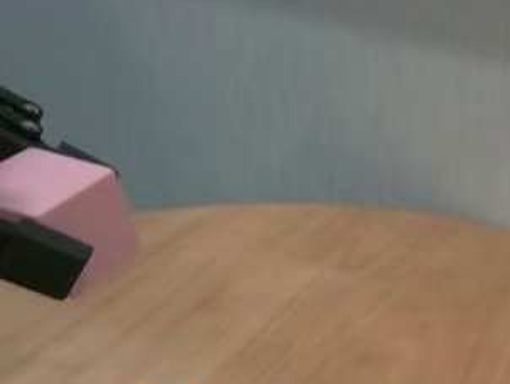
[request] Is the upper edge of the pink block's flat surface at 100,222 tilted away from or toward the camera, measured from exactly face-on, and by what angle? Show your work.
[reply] Normal (right, down, forward): x=0.78, y=0.07, z=-0.62
Result: Toward by 6°.
